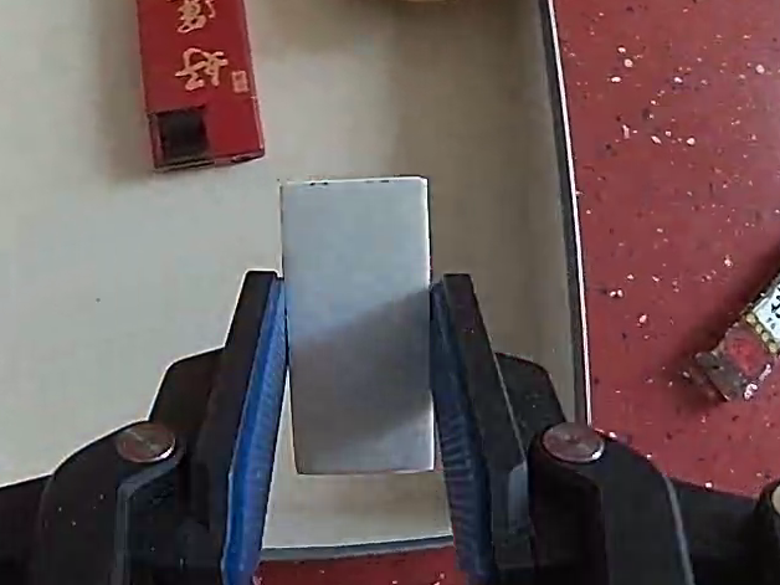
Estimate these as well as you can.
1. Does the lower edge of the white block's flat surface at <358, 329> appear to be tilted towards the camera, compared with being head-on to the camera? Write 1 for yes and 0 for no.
0
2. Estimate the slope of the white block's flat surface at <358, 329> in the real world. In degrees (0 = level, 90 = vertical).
17 degrees
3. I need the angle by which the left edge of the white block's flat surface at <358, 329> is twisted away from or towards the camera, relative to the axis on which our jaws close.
Away from the camera by 2 degrees
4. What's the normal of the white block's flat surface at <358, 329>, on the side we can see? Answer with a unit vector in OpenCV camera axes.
[0.03, 0.20, -0.98]
